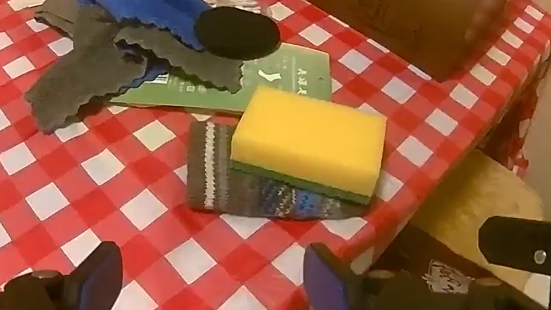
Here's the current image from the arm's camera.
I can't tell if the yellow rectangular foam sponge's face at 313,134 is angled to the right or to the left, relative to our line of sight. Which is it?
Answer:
right
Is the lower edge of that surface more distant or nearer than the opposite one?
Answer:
nearer
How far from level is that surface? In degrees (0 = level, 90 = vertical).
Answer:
3°
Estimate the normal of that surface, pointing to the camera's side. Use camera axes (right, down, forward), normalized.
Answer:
(0.11, -0.58, -0.81)
